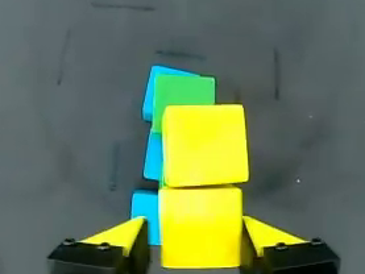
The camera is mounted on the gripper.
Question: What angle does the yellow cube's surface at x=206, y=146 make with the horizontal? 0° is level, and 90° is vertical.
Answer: 3°

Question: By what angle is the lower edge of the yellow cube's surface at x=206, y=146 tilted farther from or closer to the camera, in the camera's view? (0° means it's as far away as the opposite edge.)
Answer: Closer by 5°

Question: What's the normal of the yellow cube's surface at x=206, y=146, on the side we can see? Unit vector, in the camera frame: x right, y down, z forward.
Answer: [0.05, -0.12, -0.99]

